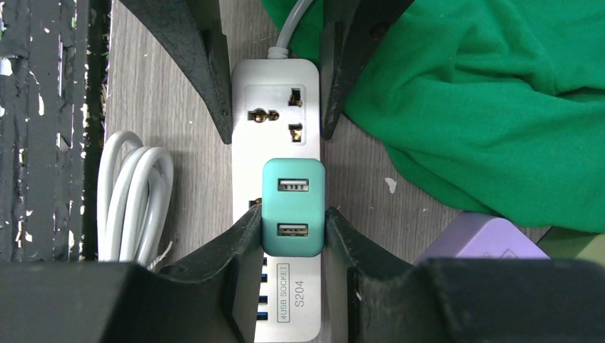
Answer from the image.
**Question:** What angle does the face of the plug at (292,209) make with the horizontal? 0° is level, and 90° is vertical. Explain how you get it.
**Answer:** Normal (right, down, forward): (0.01, -0.06, -1.00)
Up: (-0.01, 0.01, -1.00)
Result: 4 degrees

